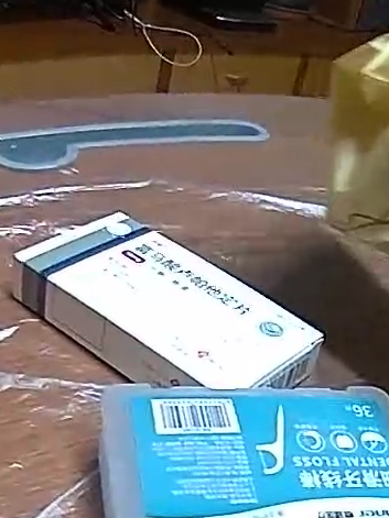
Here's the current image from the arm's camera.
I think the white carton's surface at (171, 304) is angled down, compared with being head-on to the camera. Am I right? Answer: No.
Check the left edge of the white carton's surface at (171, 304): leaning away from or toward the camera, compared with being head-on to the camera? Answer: Toward the camera.
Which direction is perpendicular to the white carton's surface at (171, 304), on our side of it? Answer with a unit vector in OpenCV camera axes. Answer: x=0.15, y=-0.83, z=-0.53
